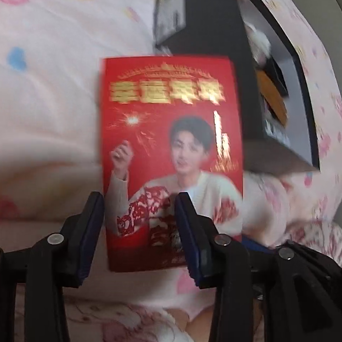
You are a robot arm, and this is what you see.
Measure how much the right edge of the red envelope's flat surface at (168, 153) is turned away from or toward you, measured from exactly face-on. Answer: 11 degrees away from me.
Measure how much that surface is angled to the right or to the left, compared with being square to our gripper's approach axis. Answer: 2 degrees to the right.
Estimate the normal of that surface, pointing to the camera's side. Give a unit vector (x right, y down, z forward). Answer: (0.20, 0.02, -0.98)
